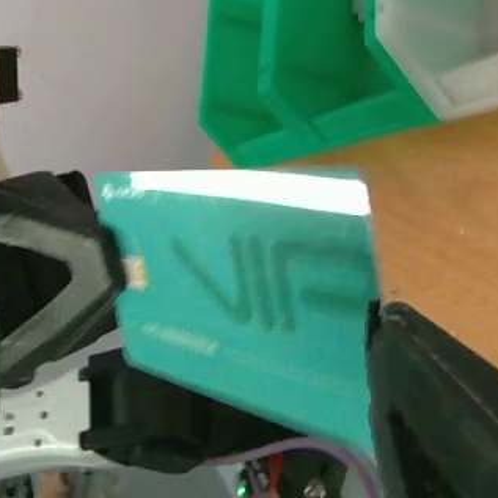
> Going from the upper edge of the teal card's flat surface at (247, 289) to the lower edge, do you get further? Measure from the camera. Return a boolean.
true
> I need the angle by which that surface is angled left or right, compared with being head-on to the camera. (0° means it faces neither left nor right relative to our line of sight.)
left by 46°
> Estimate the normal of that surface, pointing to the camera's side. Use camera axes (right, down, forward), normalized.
(-0.67, 0.29, -0.68)
